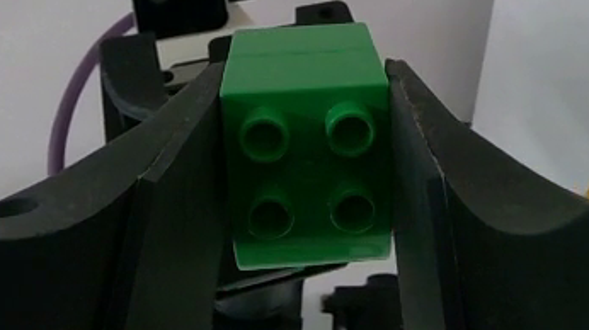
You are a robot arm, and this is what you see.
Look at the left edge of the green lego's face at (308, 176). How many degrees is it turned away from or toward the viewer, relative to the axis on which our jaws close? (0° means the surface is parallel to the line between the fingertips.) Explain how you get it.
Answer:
Normal (right, down, forward): [-0.05, 0.40, -0.92]
Line between the fingertips: [1.00, 0.00, -0.07]
Result: 1 degree toward
